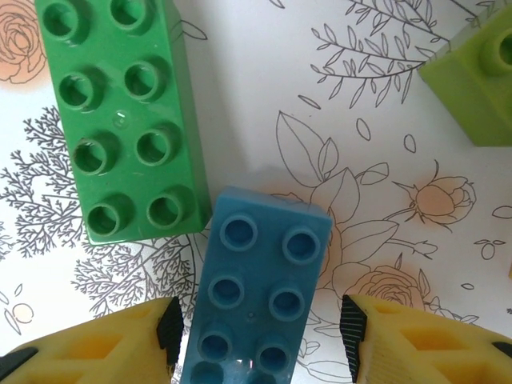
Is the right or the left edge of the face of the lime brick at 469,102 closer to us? The right edge.
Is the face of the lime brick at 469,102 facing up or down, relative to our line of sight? Down.
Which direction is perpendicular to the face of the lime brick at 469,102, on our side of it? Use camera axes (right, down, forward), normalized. [-0.75, 0.66, 0.09]
